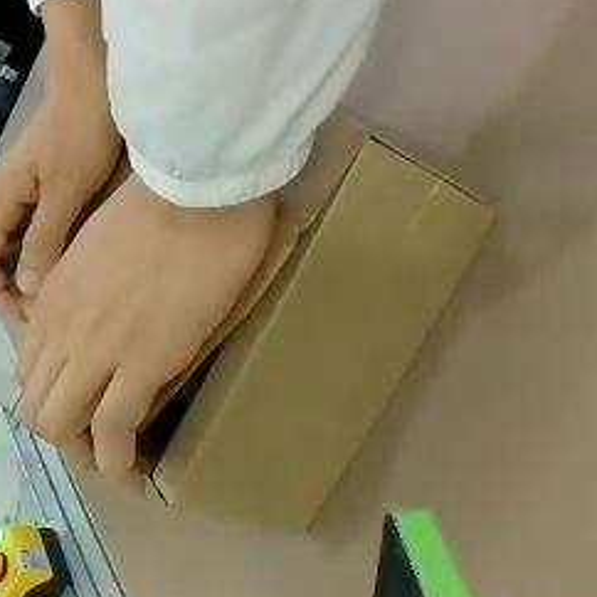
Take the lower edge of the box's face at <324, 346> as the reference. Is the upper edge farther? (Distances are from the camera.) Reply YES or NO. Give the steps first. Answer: Normal (right, down, forward): x=0.47, y=0.43, z=-0.77
Result: NO
